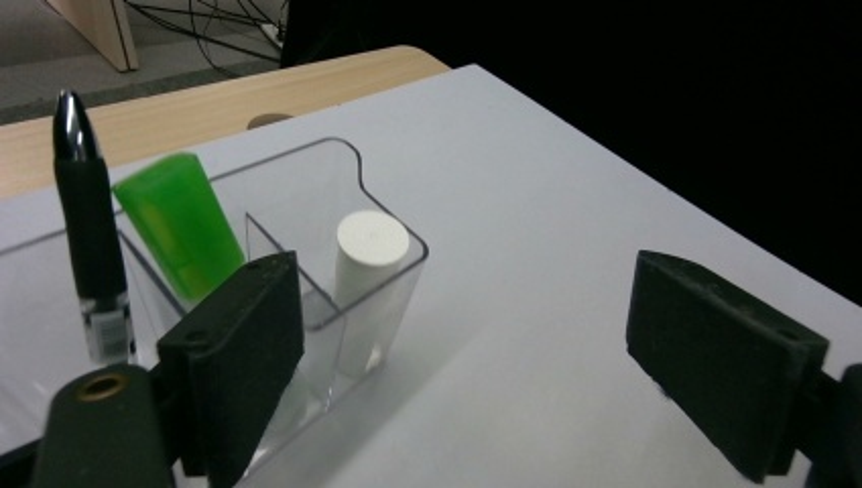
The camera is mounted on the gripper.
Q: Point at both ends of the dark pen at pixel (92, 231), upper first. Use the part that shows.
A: (66, 90) and (116, 363)
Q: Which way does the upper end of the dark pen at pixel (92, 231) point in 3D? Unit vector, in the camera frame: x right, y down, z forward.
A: [0.02, -0.96, -0.26]
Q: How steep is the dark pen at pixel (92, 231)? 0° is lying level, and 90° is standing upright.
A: 56 degrees
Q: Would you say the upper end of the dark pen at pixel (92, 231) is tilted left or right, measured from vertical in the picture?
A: left
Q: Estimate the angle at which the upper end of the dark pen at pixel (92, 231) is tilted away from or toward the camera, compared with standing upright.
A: 32 degrees away
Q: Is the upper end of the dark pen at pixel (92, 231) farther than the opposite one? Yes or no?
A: no
